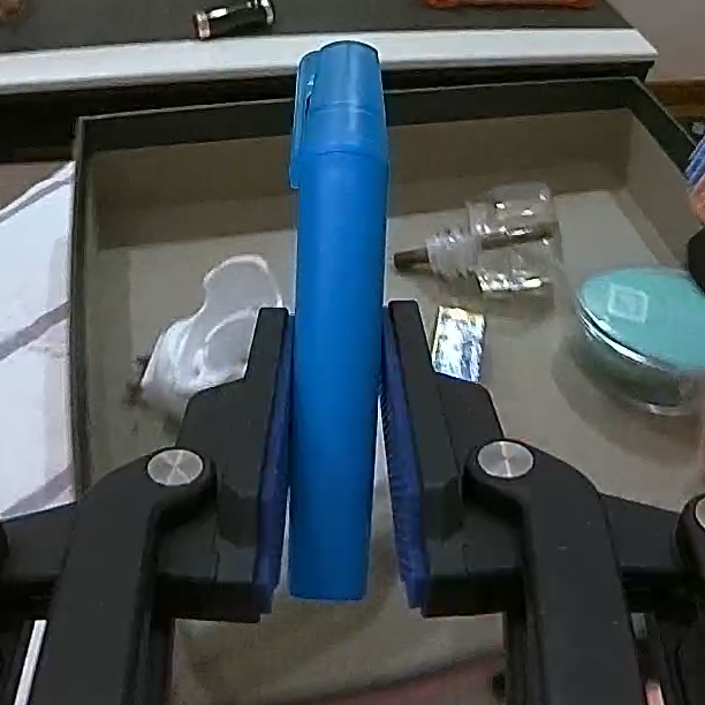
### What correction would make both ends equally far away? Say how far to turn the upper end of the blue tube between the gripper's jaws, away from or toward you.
Turn it toward me by 10°.

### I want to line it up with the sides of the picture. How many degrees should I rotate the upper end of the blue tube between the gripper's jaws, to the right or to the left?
Turn it left by 2°.

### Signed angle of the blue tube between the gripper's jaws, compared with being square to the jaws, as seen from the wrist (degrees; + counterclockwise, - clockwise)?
-3

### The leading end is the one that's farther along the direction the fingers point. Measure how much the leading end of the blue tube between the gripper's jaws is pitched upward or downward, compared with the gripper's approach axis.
Up by 52°.

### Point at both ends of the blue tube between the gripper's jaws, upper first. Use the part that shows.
(345, 41) and (326, 600)

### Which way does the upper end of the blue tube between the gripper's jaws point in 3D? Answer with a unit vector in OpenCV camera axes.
(0.03, -0.99, 0.11)

